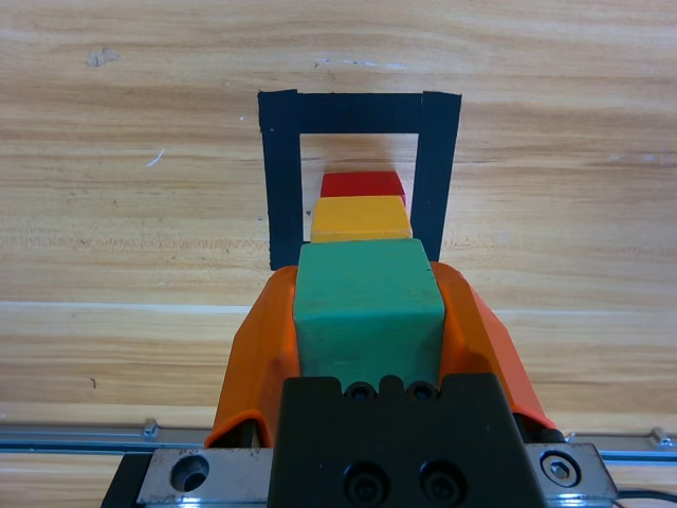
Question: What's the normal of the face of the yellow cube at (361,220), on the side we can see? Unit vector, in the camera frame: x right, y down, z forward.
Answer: [-0.01, -0.84, -0.54]

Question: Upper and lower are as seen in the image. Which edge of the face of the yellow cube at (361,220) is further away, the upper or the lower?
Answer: upper

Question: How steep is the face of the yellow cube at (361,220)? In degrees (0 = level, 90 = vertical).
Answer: 84°

